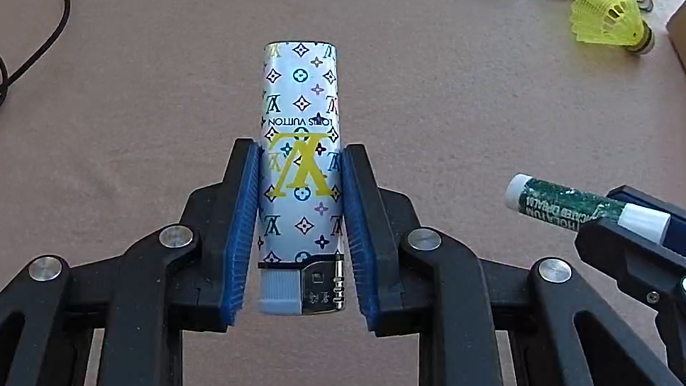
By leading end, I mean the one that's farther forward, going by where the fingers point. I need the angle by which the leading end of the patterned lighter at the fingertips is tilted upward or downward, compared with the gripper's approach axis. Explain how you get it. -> Ends: upper (x=295, y=41); lower (x=301, y=313)
Axis, lower to upper (right, down, forward): (-0.05, -0.99, 0.14)
Fingers: (-0.10, -0.58, 0.81)
Result: upward by 46°
